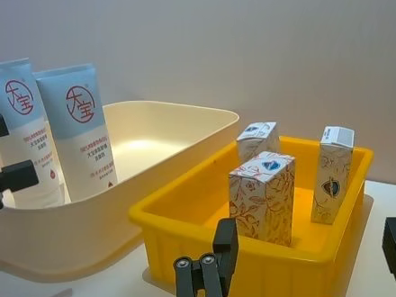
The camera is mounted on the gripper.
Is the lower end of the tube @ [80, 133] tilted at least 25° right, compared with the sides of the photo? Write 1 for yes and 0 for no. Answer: 0
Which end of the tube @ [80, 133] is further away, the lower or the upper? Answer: the lower end
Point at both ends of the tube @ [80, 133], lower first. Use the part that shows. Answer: [94, 196] and [64, 66]
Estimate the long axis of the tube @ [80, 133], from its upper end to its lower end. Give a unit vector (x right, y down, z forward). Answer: (0.07, 0.92, 0.39)
